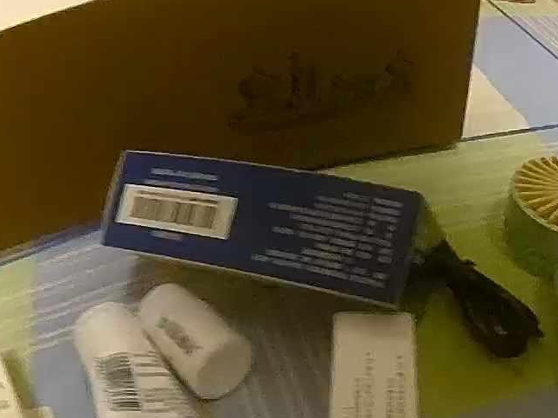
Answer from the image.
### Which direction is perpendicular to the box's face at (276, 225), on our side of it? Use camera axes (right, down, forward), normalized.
(-0.35, -0.18, -0.92)

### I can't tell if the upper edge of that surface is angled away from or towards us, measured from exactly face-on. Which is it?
Away

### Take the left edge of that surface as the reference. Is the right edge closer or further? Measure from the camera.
Closer

